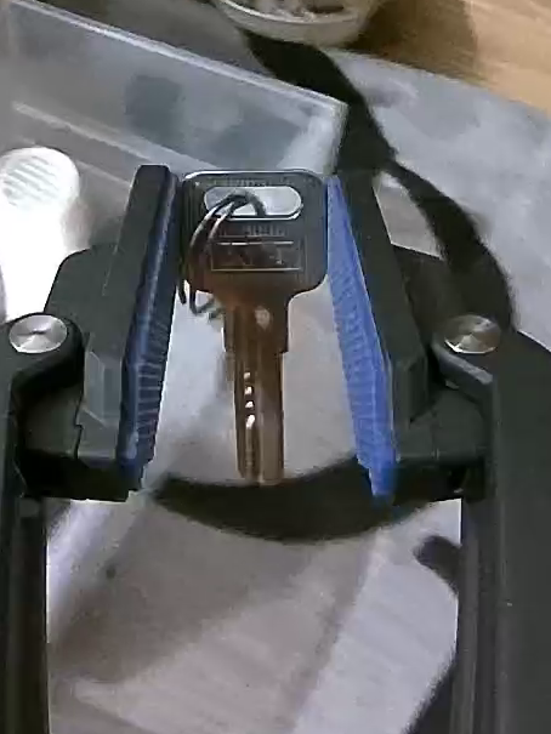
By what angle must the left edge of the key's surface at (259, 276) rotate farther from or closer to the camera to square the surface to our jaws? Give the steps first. Normal (right, down, forward): x=0.09, y=0.06, z=-0.99
Line between the fingertips: x=1.00, y=-0.01, z=0.04
Result: turn it 3 degrees farther from the camera
